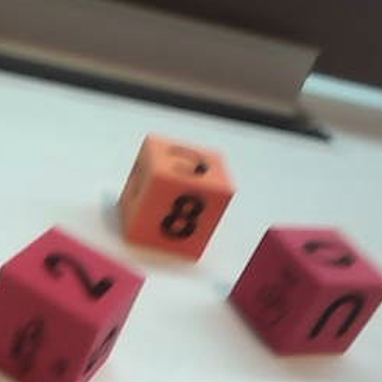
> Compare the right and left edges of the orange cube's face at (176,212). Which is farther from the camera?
Right
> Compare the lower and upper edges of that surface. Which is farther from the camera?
Lower
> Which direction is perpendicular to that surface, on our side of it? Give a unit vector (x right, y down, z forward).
(0.16, 0.48, -0.86)
